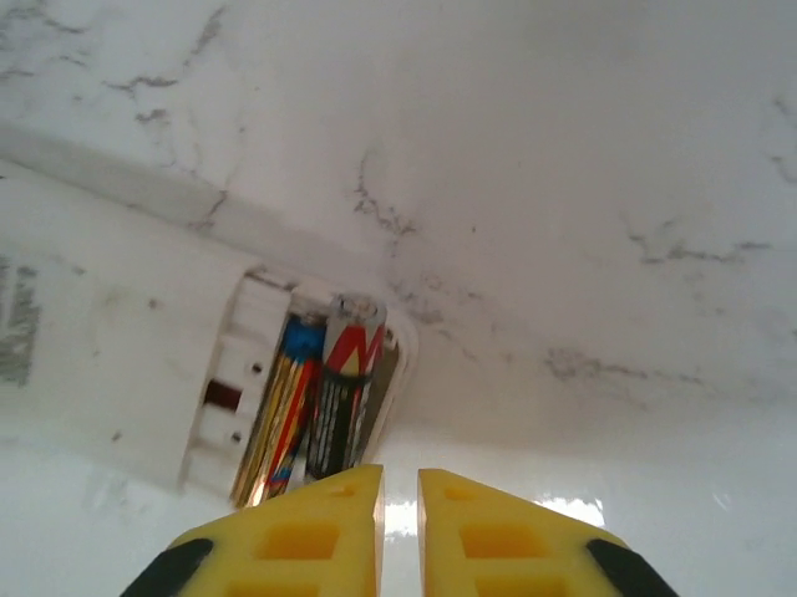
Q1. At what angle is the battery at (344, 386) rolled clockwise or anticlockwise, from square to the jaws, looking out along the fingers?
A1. 13° clockwise

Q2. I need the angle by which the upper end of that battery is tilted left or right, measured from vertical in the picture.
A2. 12° right

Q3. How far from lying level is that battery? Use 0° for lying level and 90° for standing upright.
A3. 1°

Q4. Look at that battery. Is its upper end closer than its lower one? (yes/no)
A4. Yes

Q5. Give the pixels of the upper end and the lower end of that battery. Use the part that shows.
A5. (364, 294) and (323, 483)

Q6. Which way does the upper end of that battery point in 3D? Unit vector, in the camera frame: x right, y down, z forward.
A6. x=0.22, y=-0.95, z=-0.21

